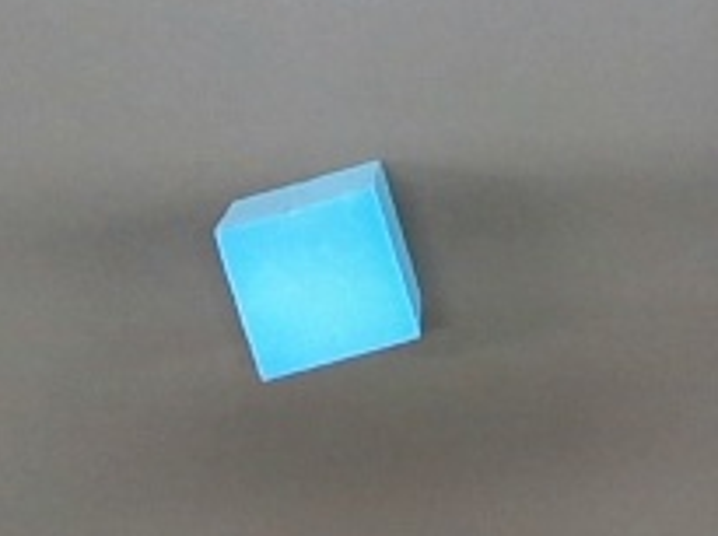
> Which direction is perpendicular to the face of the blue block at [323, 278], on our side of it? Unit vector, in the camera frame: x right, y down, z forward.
x=-0.05, y=0.24, z=-0.97
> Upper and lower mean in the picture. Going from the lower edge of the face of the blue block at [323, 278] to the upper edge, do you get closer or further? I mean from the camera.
closer
